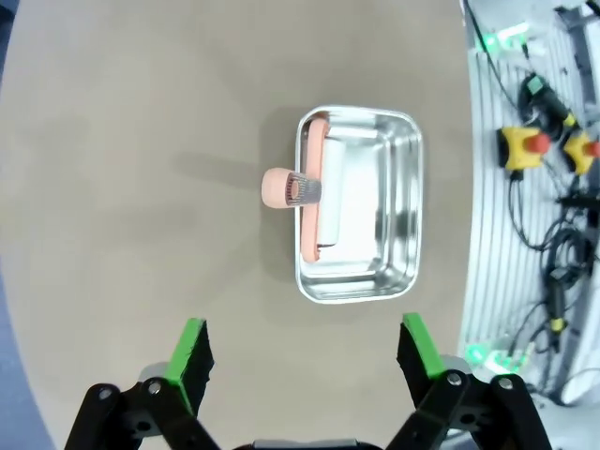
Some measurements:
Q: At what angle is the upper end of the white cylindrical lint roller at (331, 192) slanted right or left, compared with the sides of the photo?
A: right by 4°
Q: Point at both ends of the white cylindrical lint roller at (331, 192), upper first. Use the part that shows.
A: (335, 138) and (327, 246)
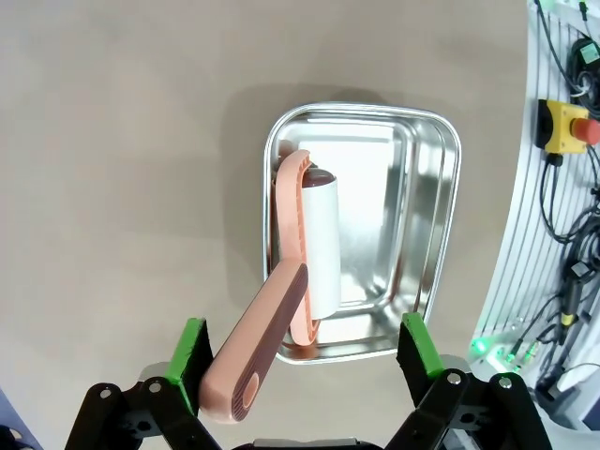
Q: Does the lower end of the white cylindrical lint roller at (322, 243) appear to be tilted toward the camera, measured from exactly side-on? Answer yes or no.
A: no
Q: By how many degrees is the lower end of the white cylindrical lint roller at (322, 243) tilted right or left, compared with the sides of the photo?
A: right by 3°
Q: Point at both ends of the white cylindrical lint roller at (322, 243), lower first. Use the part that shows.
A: (326, 318) and (317, 167)
